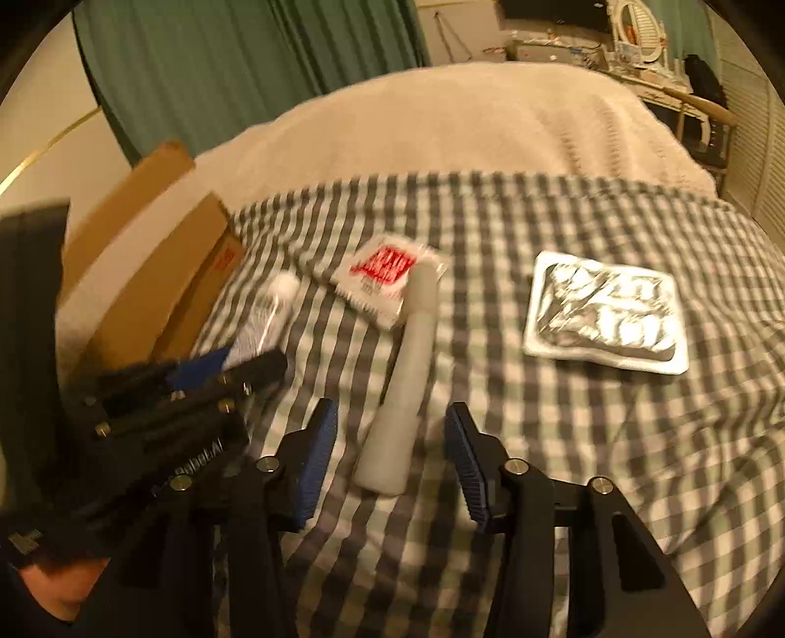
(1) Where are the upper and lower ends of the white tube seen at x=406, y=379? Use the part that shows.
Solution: x=433, y=263 and x=377, y=493
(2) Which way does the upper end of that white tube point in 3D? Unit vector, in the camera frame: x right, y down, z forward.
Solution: x=0.24, y=-0.83, z=0.50
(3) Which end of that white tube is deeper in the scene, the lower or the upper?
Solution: Upper.
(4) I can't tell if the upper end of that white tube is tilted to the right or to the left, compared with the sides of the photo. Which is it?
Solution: Right.
